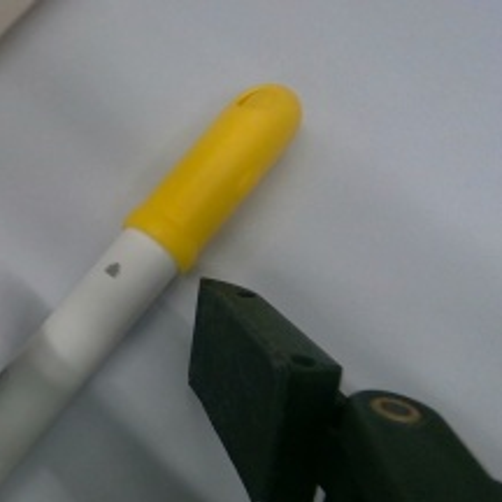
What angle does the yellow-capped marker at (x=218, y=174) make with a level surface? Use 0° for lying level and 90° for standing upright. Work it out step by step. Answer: Ends: lower (x=155, y=248); upper (x=290, y=90)
Axis, upper to lower (right, down, forward): [-0.56, 0.74, -0.38]
Up: [0.23, -0.32, -0.92]
Result: 1°
